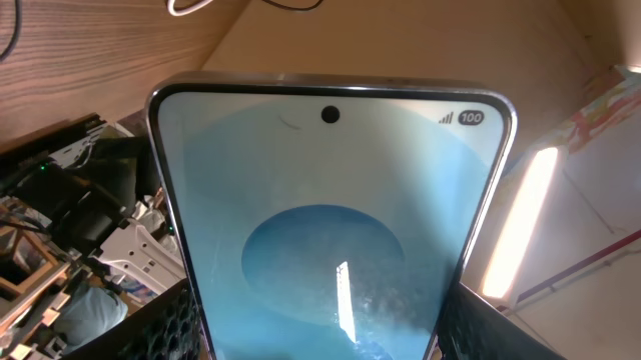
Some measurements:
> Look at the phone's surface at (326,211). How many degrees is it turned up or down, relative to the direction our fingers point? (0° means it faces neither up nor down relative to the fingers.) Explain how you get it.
Normal (right, down, forward): (-0.02, 0.48, -0.88)
Fingers: (0.01, -0.44, 0.90)
Result: 3 deg down.
